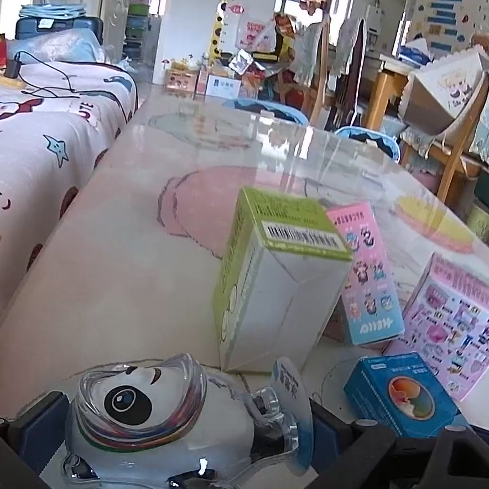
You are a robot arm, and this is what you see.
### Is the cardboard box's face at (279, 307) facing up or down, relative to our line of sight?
down

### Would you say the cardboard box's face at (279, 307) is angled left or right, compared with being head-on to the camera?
right

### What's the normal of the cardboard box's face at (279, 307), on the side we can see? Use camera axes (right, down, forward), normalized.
x=0.12, y=0.50, z=-0.86

